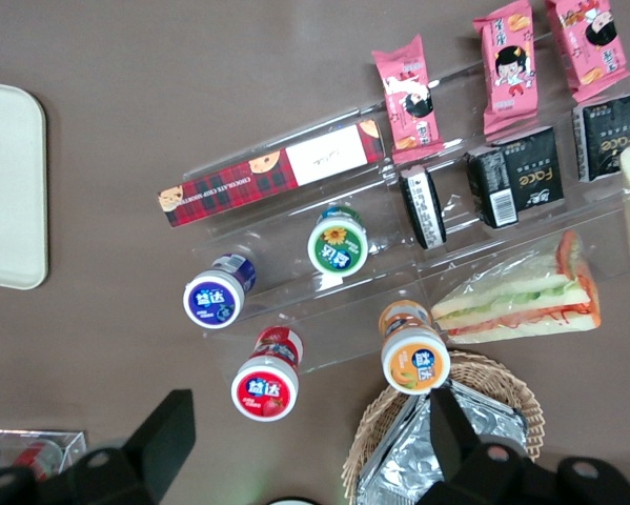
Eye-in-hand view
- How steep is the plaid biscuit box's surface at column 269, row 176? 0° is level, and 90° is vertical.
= 3°
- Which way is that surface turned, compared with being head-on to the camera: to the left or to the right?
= to the left
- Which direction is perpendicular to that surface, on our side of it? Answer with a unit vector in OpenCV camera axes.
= (-0.07, 0.30, -0.95)
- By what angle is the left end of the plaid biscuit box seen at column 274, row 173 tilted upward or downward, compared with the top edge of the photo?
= downward by 20°
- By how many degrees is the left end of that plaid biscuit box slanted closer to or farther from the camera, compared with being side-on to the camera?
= farther from the camera by 12°
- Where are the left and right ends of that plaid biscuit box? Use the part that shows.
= column 163, row 213 and column 380, row 135
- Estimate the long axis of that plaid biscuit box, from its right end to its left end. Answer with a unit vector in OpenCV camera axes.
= (-0.94, 0.31, 0.17)
